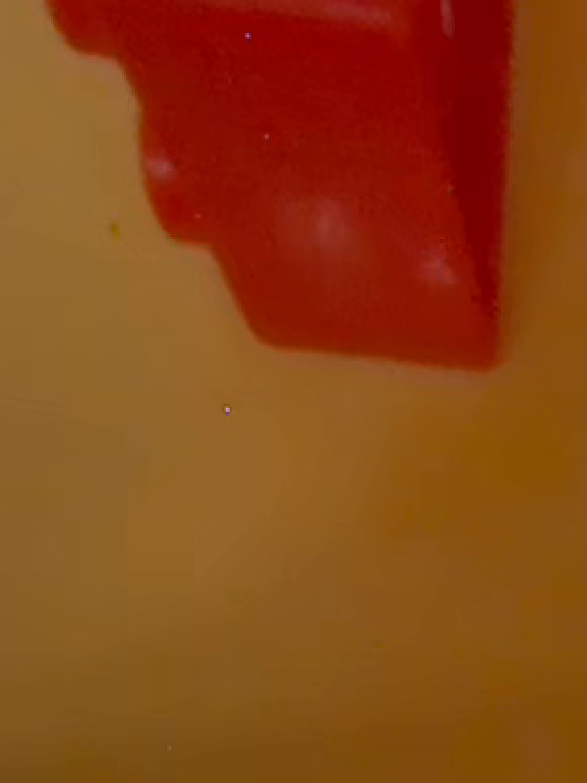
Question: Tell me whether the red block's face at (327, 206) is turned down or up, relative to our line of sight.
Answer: Down.

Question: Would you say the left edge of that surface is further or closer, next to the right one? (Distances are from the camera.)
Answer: Further.

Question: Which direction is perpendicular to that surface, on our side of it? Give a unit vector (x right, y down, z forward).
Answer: [-0.17, 0.82, -0.54]

